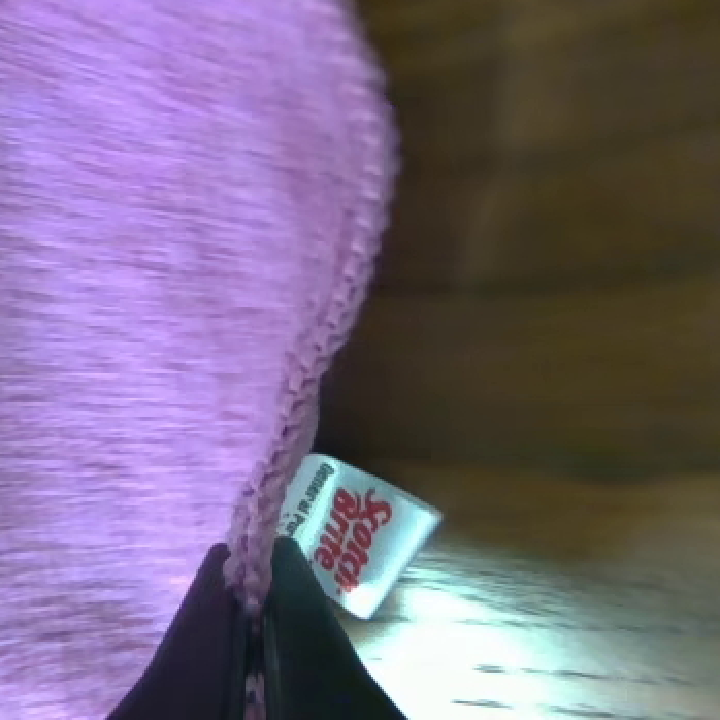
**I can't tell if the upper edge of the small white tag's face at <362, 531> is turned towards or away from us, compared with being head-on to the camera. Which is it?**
towards us

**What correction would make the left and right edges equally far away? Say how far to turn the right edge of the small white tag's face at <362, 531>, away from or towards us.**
turn it away from us by 17 deg

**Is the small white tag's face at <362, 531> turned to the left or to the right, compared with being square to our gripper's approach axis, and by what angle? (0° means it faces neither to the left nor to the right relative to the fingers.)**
to the left by 26 deg

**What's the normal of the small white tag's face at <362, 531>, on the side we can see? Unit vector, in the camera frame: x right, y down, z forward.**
x=-0.27, y=0.14, z=-0.95

